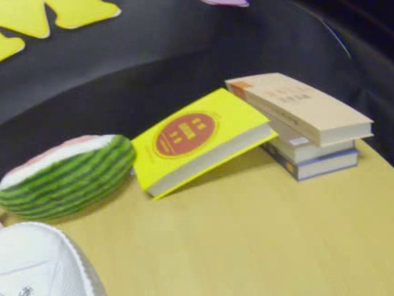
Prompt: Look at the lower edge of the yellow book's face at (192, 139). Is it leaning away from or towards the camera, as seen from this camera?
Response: towards

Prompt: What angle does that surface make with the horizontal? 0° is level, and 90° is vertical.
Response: 21°

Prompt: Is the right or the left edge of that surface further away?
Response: left

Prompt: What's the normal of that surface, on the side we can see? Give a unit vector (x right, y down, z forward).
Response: x=-0.50, y=-0.62, z=-0.61

